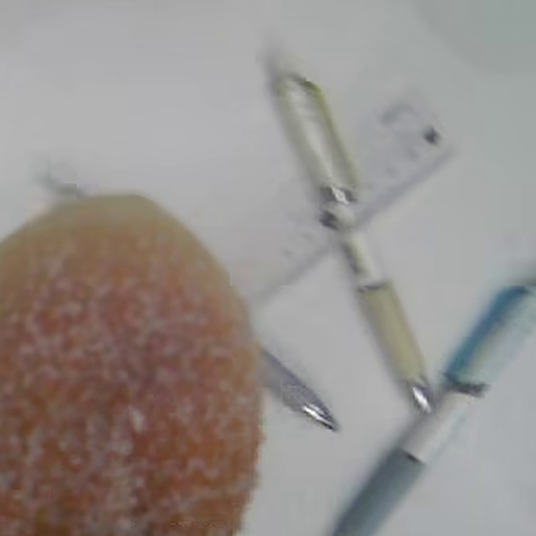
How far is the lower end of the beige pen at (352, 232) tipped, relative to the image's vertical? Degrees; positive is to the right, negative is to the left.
22

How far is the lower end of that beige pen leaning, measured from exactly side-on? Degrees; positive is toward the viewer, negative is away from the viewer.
-6

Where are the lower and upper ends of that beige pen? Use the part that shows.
(424, 412) and (282, 55)

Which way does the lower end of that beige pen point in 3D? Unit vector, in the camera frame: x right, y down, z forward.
[0.37, 0.92, 0.11]

